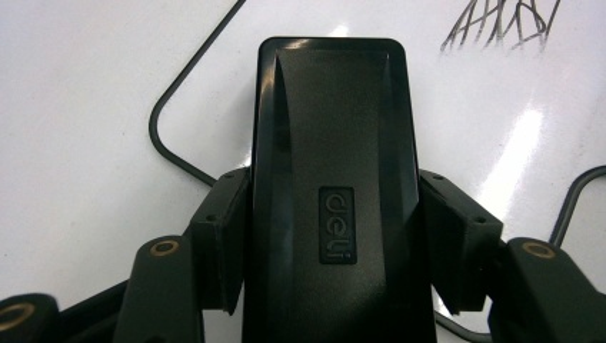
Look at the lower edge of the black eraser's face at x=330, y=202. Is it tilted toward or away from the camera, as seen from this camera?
Toward.

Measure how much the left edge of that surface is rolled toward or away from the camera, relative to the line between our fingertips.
Toward by 1°.

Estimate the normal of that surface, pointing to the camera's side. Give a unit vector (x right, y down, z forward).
x=0.02, y=-0.32, z=-0.95

